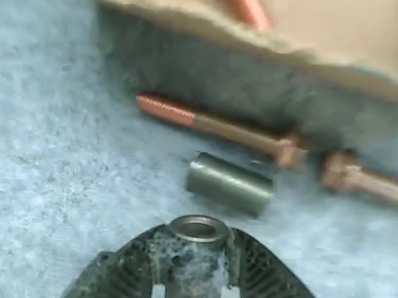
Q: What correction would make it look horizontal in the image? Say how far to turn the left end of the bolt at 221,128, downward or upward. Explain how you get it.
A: Ends: left 135,100; right 306,157
Result: Turn it 19° downward
